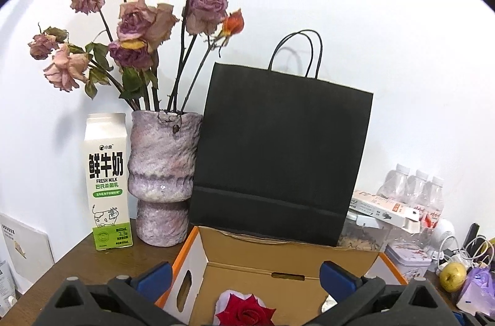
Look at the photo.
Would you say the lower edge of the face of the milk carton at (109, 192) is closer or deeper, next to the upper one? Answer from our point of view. Deeper
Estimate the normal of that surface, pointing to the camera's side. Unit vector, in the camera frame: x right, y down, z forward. (0.56, 0.22, -0.80)
